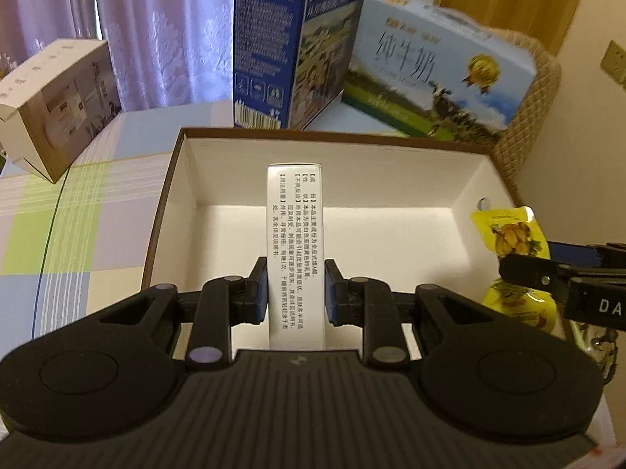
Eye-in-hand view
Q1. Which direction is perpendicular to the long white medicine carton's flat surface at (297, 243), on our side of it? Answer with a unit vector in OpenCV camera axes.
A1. x=0.07, y=-0.05, z=-1.00

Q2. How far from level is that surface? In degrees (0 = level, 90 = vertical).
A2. 30 degrees.

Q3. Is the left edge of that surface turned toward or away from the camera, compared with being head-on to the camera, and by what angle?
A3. 2 degrees toward.

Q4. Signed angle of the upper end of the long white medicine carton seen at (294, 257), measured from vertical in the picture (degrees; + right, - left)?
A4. -1

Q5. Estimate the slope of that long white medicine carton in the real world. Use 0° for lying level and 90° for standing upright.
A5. 29 degrees.

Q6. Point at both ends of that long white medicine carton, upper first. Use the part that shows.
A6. (294, 163) and (295, 349)

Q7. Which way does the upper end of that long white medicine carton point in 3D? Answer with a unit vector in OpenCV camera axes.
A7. x=-0.02, y=-1.00, z=0.05

